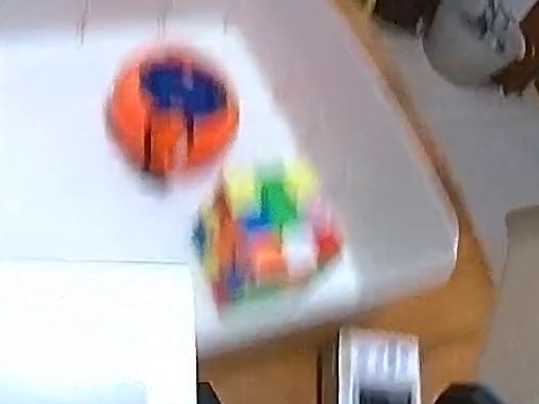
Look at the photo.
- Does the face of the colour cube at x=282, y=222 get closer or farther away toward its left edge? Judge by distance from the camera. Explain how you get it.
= Normal (right, down, forward): x=0.39, y=-0.49, z=-0.78
Result: Closer.
